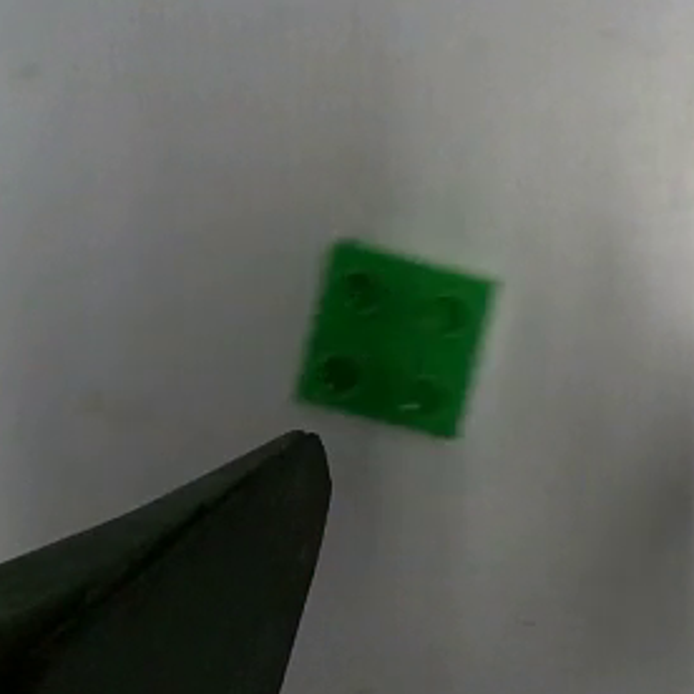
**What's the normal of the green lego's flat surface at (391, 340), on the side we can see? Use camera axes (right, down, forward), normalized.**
x=-0.16, y=0.08, z=-0.98

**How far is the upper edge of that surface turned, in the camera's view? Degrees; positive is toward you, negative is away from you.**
4

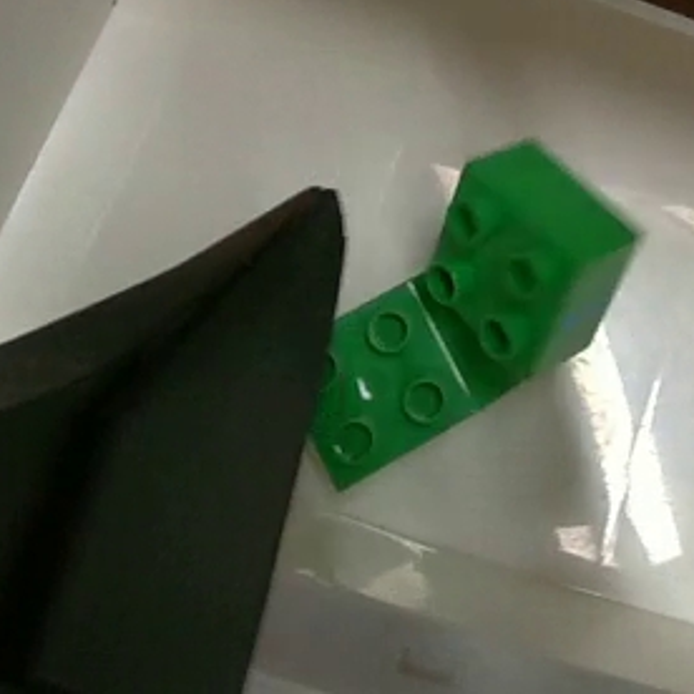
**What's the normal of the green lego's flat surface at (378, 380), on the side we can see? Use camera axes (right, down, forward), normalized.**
x=0.06, y=-0.11, z=-0.99

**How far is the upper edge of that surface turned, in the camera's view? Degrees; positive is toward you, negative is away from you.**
-5

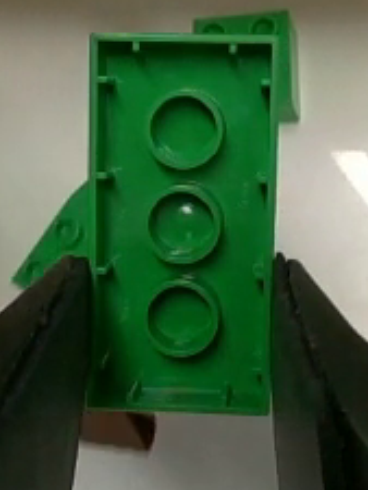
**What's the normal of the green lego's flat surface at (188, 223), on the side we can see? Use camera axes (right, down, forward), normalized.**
x=-0.09, y=0.06, z=-0.99

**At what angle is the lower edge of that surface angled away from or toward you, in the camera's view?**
Away by 2 degrees

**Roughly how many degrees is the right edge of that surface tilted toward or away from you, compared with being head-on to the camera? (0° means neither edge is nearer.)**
Toward by 5 degrees

